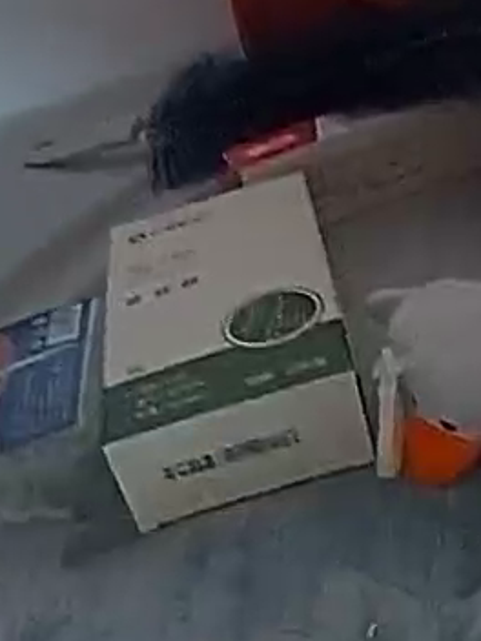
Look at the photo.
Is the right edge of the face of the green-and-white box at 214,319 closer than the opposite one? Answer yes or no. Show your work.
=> Normal (right, down, forward): x=-0.27, y=-0.81, z=-0.52
Result: yes
